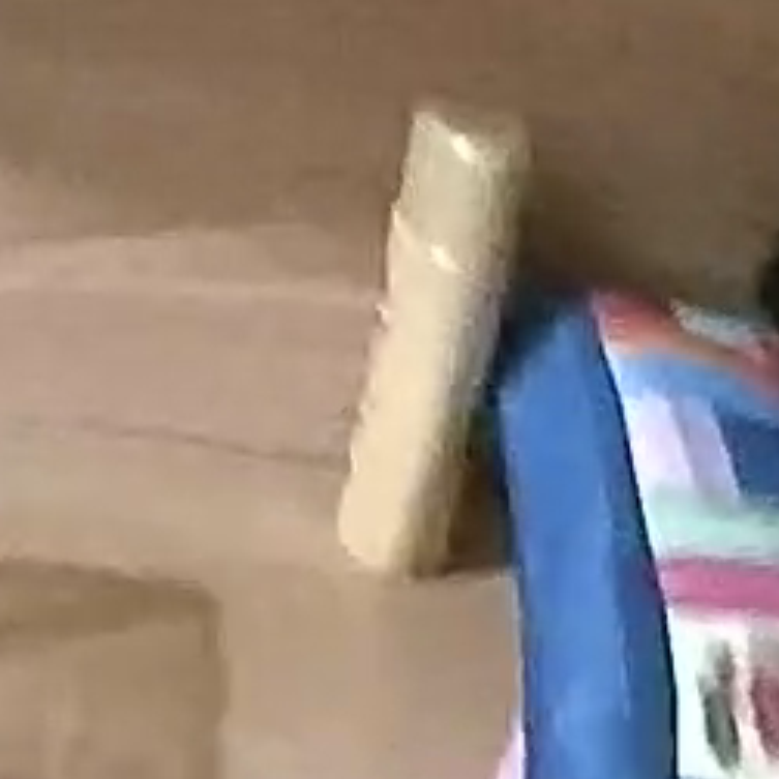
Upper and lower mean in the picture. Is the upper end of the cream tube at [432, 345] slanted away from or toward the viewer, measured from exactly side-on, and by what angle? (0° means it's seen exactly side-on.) toward the viewer by 25°
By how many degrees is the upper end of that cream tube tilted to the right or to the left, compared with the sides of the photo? to the right by 11°
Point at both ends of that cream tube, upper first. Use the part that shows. [475, 111] and [385, 580]
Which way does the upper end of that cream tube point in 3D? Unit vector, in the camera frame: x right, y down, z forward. x=0.17, y=-0.88, z=-0.43
